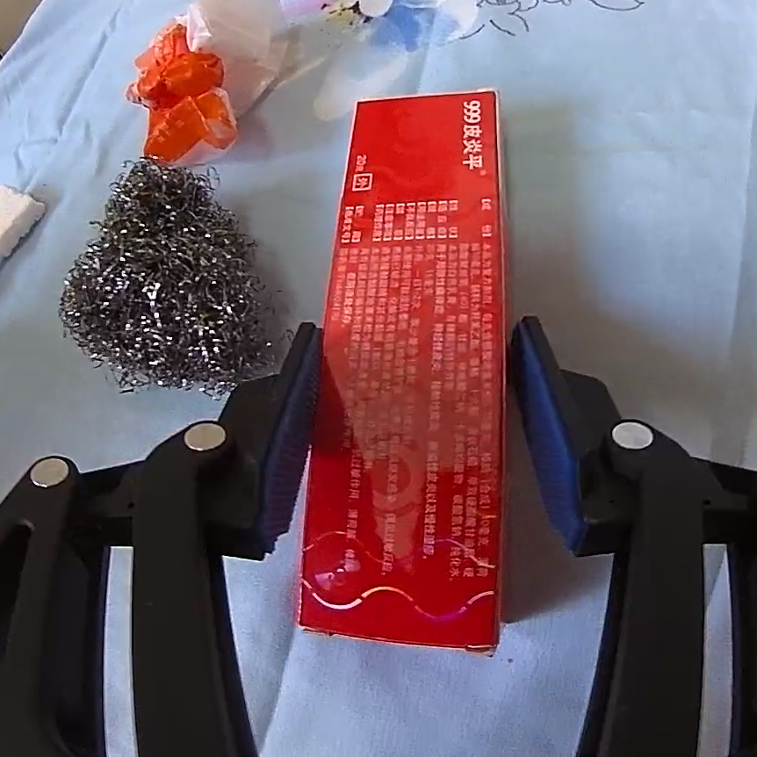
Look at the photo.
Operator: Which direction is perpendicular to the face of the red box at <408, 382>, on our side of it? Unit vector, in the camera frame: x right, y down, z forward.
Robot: [-0.23, -0.24, -0.94]
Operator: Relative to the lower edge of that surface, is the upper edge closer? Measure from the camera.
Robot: No.
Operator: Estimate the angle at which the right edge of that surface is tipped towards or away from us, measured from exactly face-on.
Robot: 10 degrees towards us.
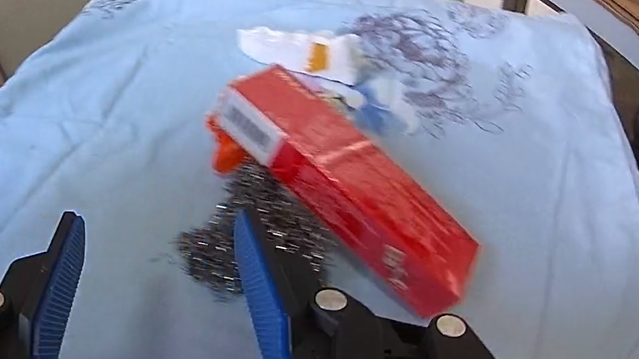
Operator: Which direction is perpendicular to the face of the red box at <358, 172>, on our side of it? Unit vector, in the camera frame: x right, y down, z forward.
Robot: [0.43, -0.58, -0.69]
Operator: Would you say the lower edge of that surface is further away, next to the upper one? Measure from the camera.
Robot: No.
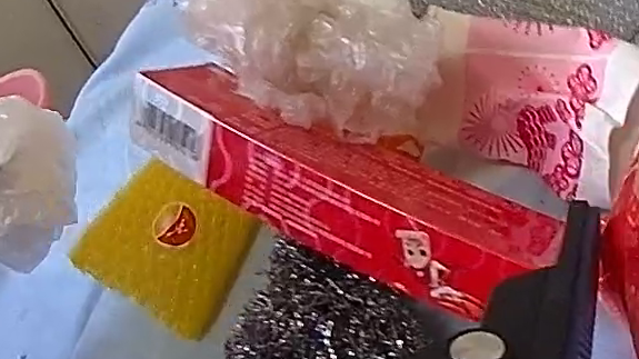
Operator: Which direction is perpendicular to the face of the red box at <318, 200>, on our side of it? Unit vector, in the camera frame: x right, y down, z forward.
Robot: [-0.51, 0.31, -0.81]
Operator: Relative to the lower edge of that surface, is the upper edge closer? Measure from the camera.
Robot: Yes.
